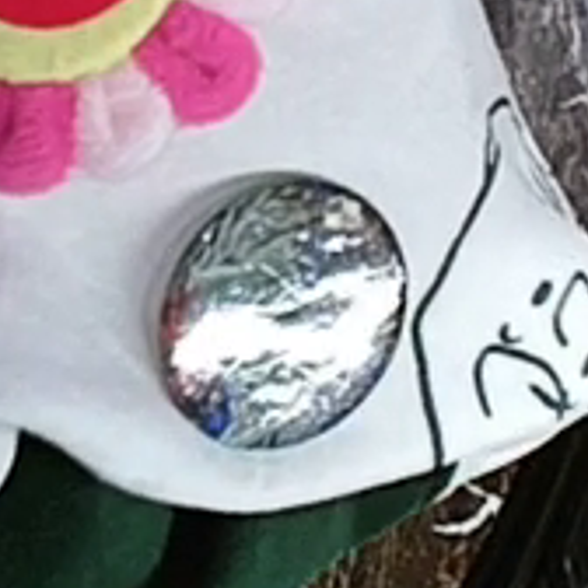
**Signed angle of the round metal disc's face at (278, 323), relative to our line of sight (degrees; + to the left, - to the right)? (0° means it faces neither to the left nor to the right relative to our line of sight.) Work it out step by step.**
Normal (right, down, forward): (0.60, 0.21, -0.77)
Result: -38

